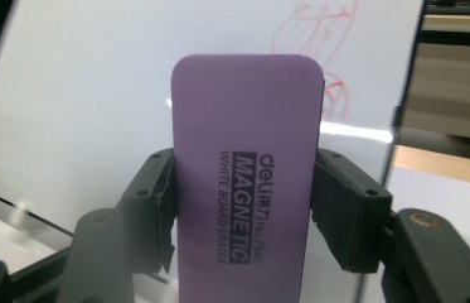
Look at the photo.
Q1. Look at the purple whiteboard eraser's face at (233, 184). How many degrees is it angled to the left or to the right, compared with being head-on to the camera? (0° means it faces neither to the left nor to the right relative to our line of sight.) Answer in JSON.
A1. {"direction": "left", "degrees": 1}

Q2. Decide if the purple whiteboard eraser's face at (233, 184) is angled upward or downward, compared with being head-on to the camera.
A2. down

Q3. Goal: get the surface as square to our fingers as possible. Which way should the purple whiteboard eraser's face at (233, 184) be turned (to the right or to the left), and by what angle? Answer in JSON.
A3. {"turn": "right", "degrees": 5}

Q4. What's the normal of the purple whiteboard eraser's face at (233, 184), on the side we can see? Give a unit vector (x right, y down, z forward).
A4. [-0.02, 0.15, -0.99]

